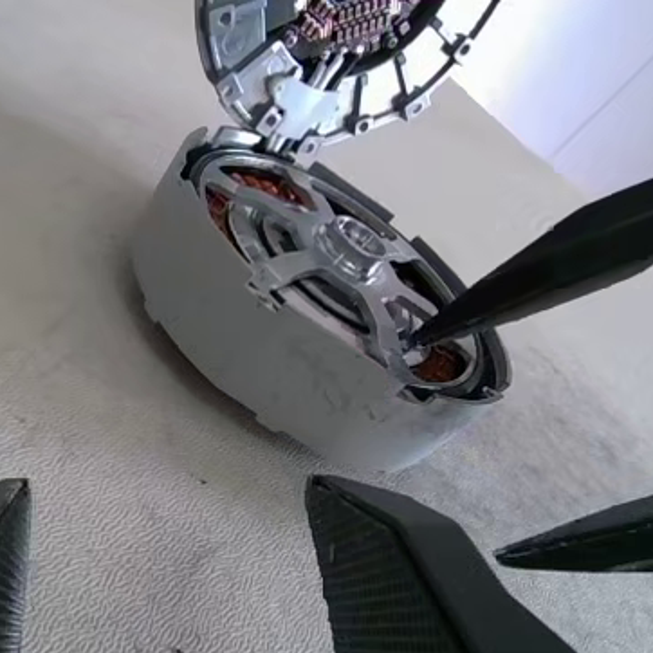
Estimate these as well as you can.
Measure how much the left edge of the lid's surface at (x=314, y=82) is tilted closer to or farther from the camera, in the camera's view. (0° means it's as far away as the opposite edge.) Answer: closer to the camera by 41°
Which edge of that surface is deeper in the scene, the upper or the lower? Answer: the lower edge
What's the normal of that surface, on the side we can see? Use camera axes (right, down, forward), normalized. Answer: x=0.60, y=0.58, z=-0.54
